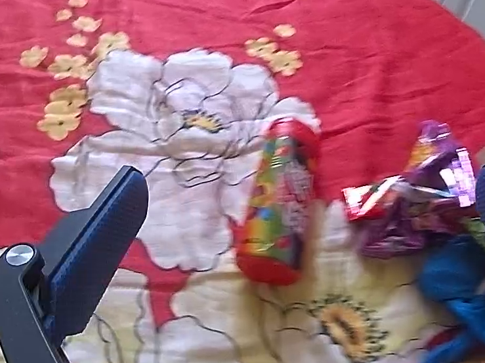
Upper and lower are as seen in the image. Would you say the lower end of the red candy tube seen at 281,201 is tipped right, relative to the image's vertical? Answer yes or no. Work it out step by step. Ends: lower 266,283; upper 295,119
Result: no
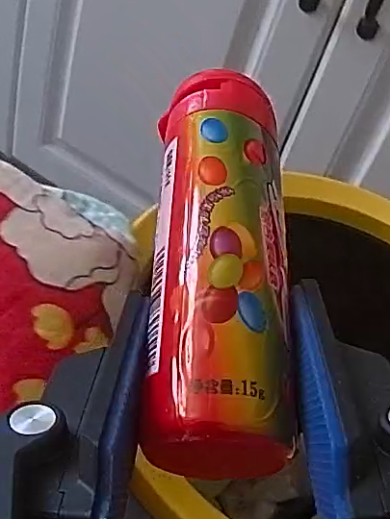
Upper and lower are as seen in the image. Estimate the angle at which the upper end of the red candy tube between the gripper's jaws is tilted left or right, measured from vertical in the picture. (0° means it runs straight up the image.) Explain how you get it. Ends: upper 220,69; lower 218,479
Result: 0 degrees
